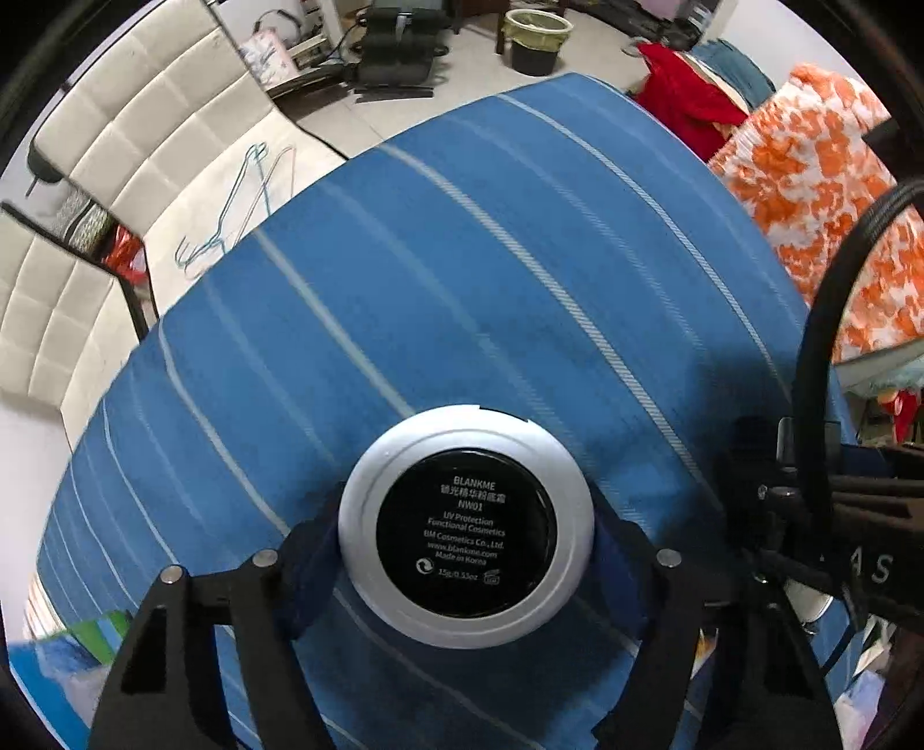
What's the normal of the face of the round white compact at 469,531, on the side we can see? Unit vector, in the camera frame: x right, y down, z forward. (-0.02, -0.22, -0.98)
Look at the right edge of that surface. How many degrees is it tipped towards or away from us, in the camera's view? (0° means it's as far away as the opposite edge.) 0°
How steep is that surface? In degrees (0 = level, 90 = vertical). 4°
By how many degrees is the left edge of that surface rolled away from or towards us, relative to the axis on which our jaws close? 2° away
